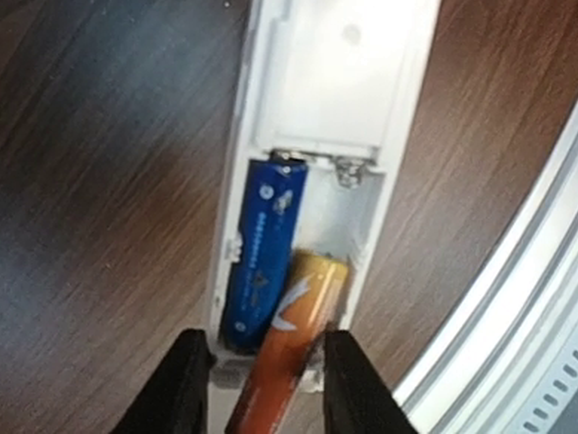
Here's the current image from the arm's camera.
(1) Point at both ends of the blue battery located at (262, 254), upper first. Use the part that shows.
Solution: (281, 156) and (242, 352)
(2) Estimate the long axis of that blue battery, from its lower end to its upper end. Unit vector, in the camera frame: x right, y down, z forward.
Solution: x=0.18, y=-0.88, z=-0.43
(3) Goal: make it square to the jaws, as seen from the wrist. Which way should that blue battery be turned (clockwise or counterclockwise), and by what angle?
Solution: Turn it counterclockwise by 9 deg
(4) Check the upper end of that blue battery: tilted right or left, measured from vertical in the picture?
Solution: Right
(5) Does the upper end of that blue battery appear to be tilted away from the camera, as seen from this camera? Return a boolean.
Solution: False
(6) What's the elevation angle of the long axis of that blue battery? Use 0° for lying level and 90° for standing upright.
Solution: 19 deg
